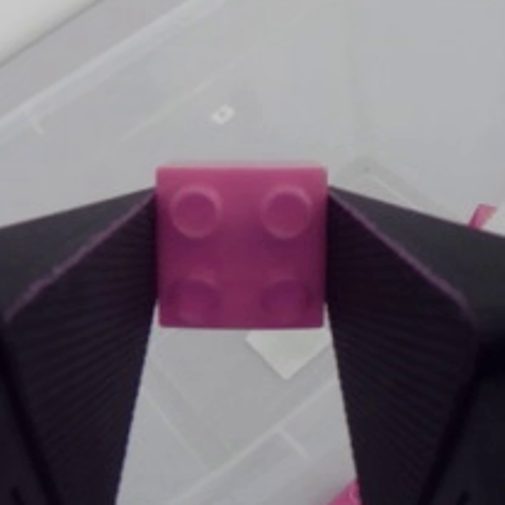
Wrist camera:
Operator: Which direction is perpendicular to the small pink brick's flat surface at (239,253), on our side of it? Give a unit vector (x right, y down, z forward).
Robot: x=0.04, y=0.35, z=-0.93
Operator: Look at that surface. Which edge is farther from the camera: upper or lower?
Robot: the lower edge
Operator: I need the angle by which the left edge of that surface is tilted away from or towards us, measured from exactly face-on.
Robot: 1° towards us
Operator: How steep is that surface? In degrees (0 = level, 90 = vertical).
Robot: 51°
